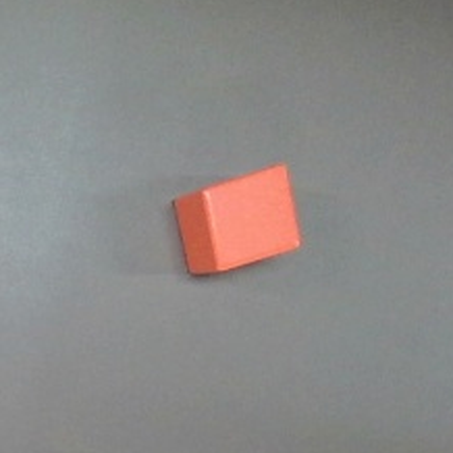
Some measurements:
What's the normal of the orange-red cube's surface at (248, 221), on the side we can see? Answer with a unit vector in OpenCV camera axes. [0.35, -0.02, -0.94]
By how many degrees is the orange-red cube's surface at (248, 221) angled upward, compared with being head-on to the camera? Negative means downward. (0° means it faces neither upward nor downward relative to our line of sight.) 1
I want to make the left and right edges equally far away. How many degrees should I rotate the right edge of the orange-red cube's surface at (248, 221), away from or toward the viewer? turn it 21° toward the viewer
